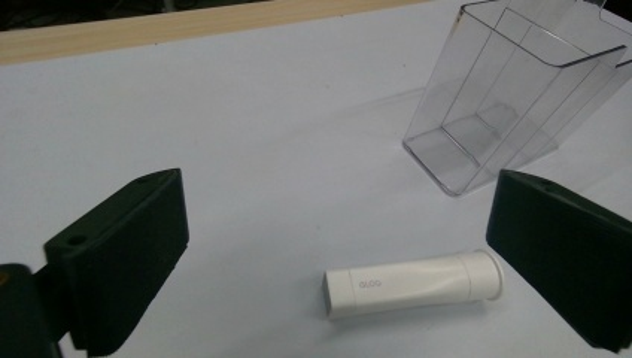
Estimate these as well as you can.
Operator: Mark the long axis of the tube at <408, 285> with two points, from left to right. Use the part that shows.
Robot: <325, 295> and <501, 272>
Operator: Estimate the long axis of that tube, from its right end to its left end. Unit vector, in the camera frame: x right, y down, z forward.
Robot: x=-0.99, y=0.07, z=-0.15
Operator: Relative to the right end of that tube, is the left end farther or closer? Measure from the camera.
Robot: Closer.
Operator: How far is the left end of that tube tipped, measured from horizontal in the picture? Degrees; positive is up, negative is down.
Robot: -7
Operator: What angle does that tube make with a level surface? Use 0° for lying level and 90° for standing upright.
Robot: 1 deg.
